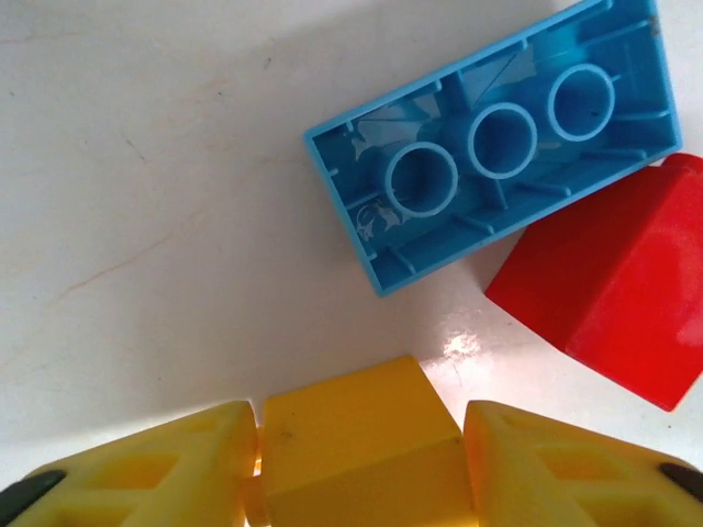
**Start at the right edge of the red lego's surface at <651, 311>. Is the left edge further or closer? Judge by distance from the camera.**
Closer

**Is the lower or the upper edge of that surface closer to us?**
Upper

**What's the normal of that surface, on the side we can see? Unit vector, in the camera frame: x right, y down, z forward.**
x=0.15, y=0.25, z=-0.96

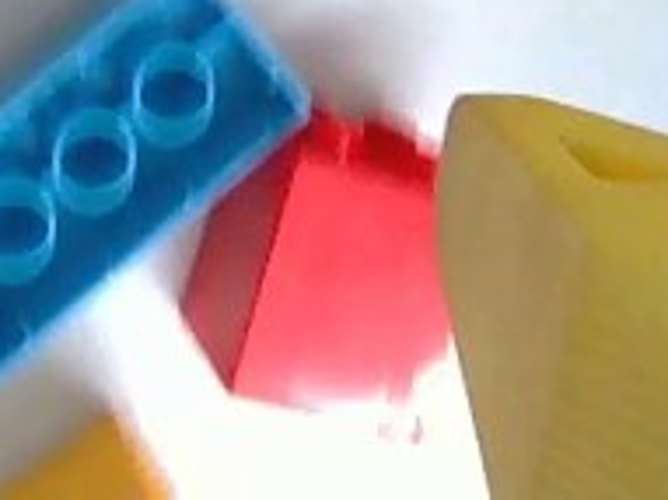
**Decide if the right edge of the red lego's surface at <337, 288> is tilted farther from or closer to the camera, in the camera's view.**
Farther

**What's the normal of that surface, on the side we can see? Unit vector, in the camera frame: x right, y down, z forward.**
x=0.33, y=0.33, z=-0.88

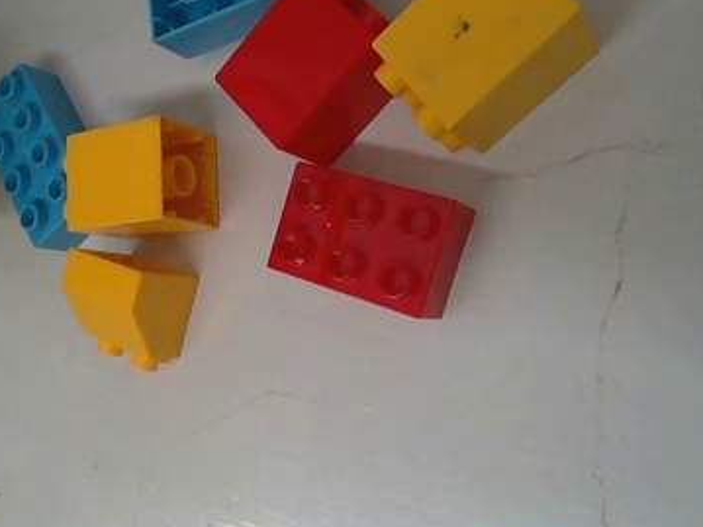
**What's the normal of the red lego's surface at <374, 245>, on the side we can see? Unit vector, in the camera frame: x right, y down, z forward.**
x=-0.36, y=-0.11, z=-0.93

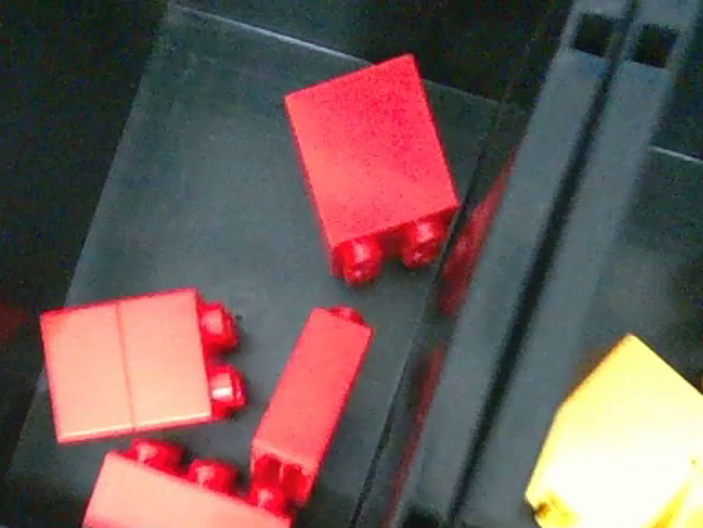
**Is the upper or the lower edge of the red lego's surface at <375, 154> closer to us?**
Lower

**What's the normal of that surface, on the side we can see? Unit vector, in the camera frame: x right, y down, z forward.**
x=-0.01, y=-0.27, z=-0.96

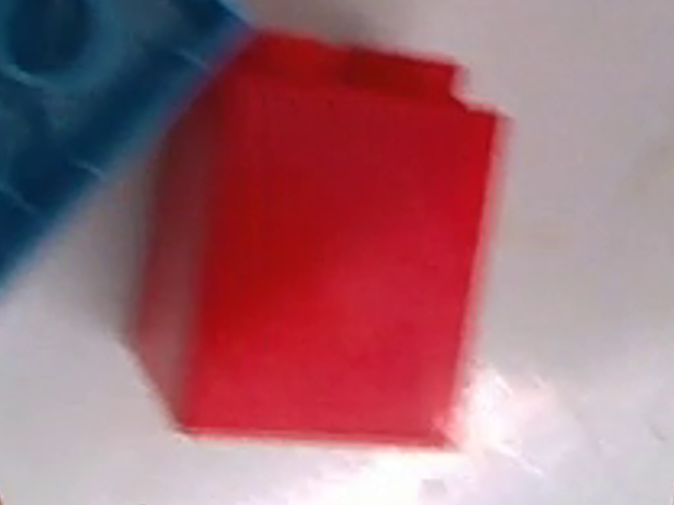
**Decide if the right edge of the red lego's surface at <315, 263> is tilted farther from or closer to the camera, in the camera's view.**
Farther

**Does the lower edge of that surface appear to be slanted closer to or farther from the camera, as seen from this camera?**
Farther

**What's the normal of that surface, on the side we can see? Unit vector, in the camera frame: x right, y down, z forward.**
x=0.31, y=0.20, z=-0.93

